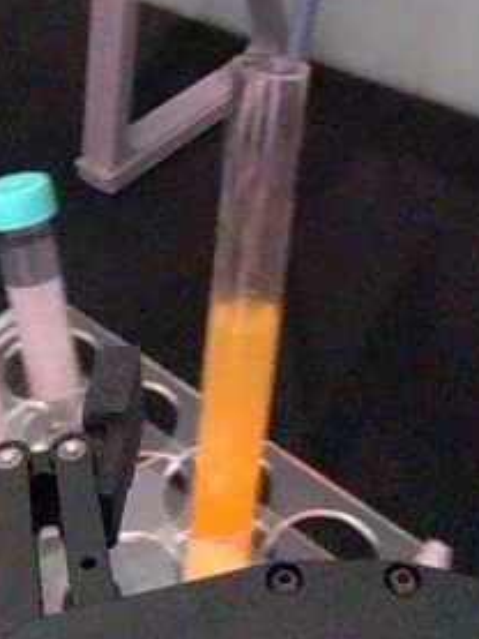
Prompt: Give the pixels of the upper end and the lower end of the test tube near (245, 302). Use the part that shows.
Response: (273, 55) and (214, 580)

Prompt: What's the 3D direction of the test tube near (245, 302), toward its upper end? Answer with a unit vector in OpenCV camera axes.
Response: [0.10, -0.87, -0.49]

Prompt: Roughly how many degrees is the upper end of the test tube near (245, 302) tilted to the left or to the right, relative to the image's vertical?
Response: 6 deg to the right

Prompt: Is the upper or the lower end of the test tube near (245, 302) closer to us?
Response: the upper end

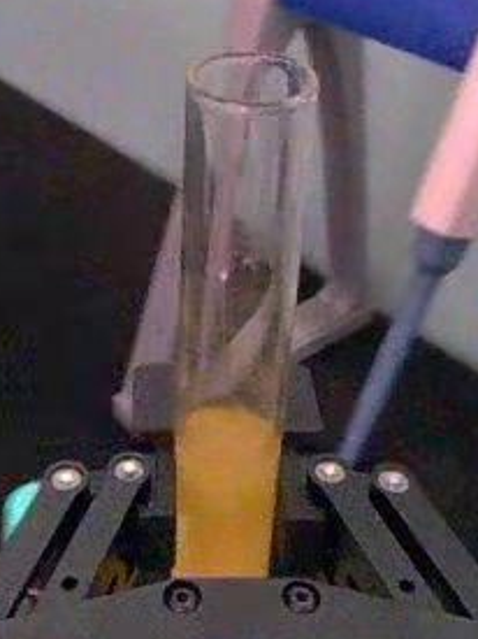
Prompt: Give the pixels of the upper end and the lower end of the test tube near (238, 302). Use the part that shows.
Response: (245, 53) and (229, 579)

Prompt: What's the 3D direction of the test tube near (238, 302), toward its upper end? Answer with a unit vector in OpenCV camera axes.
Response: [0.03, -0.80, -0.60]

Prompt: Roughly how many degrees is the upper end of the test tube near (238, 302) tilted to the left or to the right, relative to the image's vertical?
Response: 2 deg to the right

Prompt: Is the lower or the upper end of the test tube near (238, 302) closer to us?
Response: the upper end

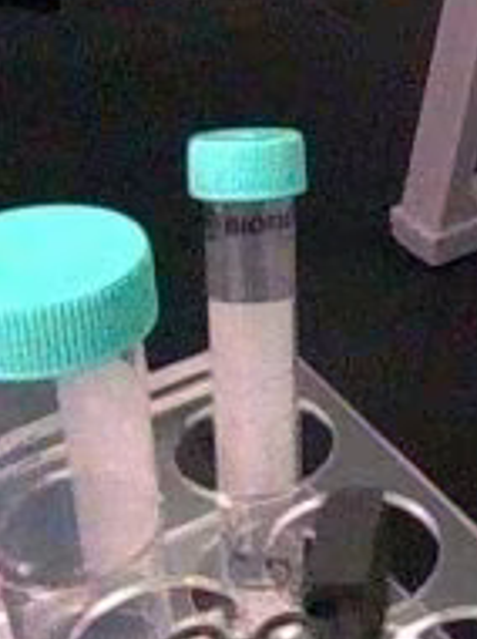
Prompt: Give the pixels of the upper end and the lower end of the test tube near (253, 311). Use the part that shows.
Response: (252, 129) and (254, 501)

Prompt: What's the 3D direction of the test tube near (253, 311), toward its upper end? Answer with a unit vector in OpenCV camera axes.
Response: [-0.02, -0.96, -0.28]

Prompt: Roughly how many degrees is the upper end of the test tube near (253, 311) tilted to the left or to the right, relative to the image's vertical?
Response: 0 deg

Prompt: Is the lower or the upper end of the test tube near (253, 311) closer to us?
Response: the upper end

